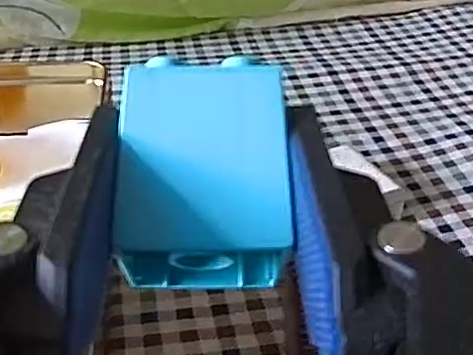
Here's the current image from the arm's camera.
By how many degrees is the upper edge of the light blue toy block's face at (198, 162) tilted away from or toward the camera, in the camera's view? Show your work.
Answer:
Normal (right, down, forward): (0.04, -0.29, -0.96)
Result: Away by 18°
